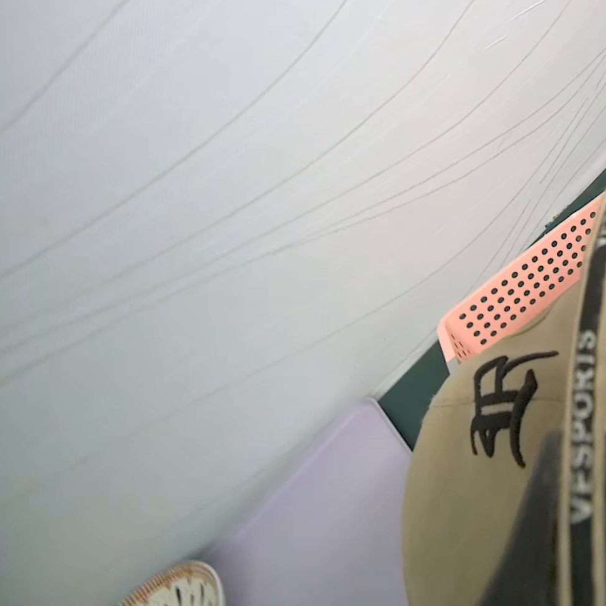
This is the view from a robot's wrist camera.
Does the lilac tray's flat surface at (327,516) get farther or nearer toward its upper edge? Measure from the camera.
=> Farther
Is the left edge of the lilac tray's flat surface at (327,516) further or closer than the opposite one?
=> Further
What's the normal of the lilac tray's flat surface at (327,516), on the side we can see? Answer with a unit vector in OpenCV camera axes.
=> x=-0.65, y=-0.63, z=-0.43
